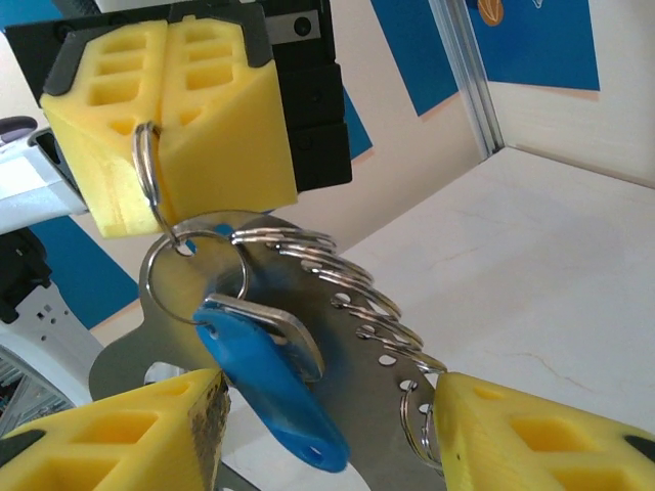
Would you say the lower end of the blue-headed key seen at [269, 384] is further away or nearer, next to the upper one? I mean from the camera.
Further away
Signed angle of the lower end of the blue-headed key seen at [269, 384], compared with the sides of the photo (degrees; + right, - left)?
40
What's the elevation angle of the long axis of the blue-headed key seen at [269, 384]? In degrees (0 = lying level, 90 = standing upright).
81 degrees
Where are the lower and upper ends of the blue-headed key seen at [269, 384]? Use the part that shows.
[341, 471] and [203, 304]
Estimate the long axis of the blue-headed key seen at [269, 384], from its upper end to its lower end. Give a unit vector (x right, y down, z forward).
(0.50, 0.79, 0.36)
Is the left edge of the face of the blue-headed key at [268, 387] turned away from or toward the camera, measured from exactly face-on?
Away
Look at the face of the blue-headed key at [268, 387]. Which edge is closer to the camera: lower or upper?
Upper
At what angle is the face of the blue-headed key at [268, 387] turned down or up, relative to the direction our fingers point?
7 degrees down
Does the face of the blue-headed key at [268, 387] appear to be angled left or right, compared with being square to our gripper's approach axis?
Left
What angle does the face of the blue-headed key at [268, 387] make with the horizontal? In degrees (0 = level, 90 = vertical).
82 degrees
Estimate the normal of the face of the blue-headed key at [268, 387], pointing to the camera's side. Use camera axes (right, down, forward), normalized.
(-0.31, 0.53, -0.79)
